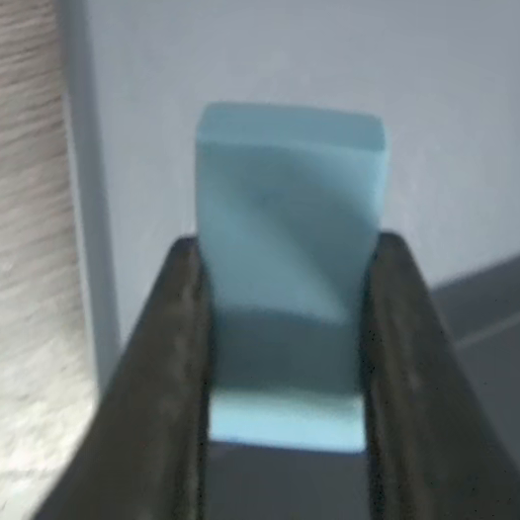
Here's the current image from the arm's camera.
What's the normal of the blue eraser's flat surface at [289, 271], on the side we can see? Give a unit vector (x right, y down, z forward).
(-0.04, 0.64, -0.76)
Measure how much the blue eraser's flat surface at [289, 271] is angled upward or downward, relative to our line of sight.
41 degrees down
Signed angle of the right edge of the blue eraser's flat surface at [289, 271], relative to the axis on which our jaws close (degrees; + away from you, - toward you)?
-1
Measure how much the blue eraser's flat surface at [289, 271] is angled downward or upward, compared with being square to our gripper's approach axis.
13 degrees up
